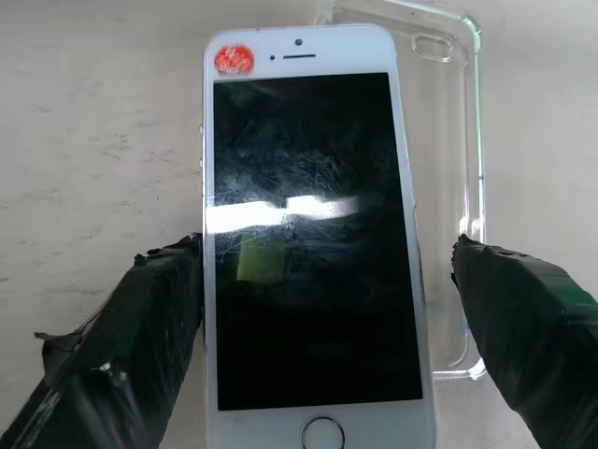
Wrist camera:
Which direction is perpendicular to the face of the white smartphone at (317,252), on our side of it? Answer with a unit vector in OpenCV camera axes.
x=0.06, y=-0.22, z=-0.97

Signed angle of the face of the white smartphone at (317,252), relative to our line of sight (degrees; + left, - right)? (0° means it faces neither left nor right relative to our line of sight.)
-6

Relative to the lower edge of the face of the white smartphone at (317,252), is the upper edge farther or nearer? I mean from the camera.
Farther.

